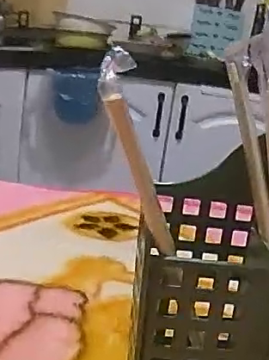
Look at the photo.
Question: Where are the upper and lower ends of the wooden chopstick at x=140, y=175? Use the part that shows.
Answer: x=114, y=93 and x=168, y=257

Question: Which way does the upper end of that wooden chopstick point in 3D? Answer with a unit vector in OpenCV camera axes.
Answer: (-0.28, -0.81, -0.52)

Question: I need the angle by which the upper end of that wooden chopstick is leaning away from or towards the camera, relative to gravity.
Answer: 20° towards

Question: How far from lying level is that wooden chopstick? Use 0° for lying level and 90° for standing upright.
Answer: 61°

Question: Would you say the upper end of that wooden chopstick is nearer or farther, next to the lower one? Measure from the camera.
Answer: nearer

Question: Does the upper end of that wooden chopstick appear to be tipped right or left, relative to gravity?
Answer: left

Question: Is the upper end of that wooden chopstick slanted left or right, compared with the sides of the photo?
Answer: left

